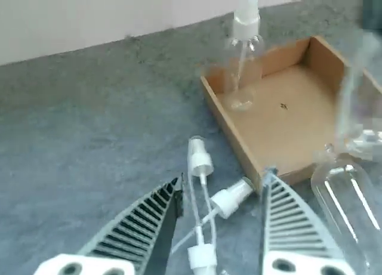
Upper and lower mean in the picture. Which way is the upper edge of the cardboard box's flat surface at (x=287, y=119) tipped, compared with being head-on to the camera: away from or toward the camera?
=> away
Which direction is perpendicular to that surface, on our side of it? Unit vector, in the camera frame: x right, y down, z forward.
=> x=-0.12, y=-0.56, z=-0.82
